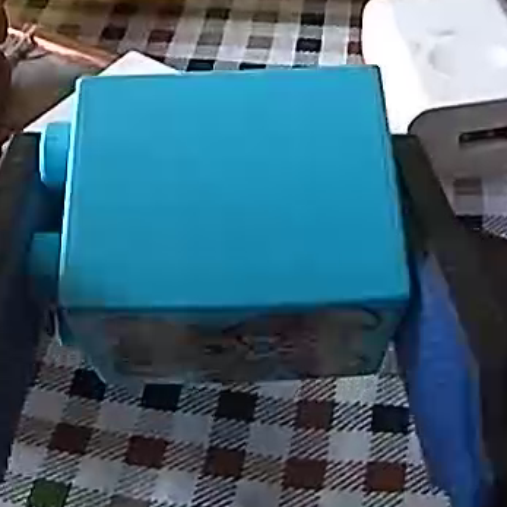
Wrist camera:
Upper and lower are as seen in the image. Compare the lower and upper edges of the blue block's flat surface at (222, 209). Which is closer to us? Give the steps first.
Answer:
Normal (right, down, forward): x=-0.01, y=-0.39, z=-0.92
Result: Lower
